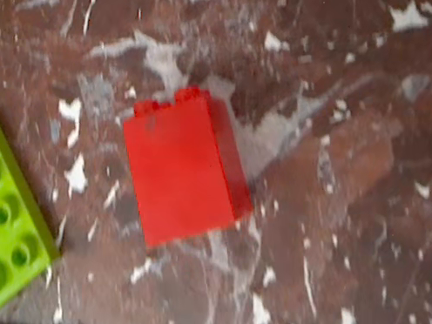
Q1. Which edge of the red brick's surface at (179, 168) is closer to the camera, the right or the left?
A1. Right

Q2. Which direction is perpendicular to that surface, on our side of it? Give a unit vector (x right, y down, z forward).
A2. (-0.23, 0.05, -0.97)

